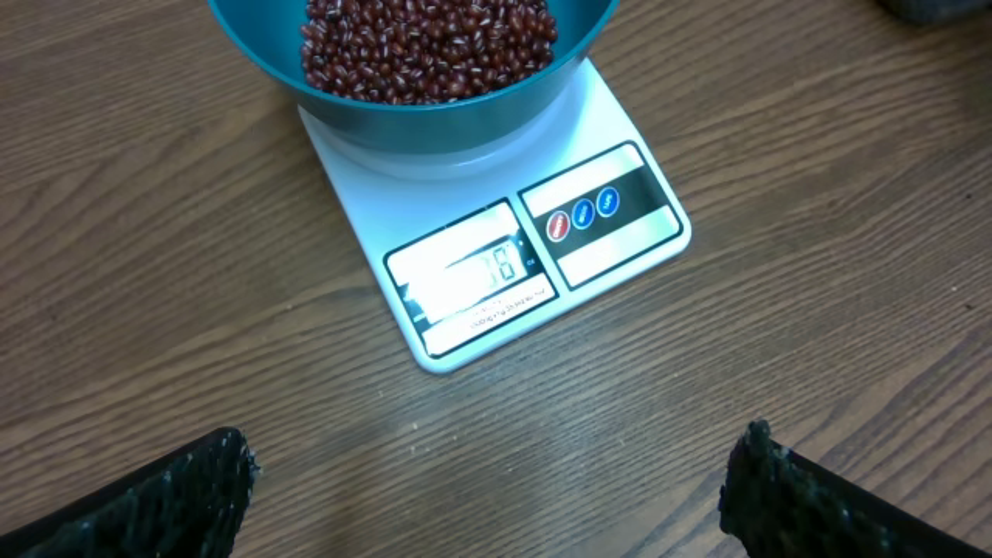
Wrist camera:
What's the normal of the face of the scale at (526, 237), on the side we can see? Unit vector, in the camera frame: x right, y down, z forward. (0.05, -0.20, -0.98)
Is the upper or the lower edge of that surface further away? Upper.
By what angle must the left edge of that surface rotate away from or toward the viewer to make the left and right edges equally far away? Turn it away from the viewer by 7 degrees.
